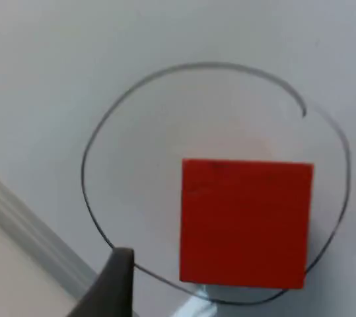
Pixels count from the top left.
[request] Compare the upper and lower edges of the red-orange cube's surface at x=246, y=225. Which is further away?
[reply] the lower edge
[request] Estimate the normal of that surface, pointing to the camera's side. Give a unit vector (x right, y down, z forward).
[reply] x=-0.04, y=0.10, z=-0.99
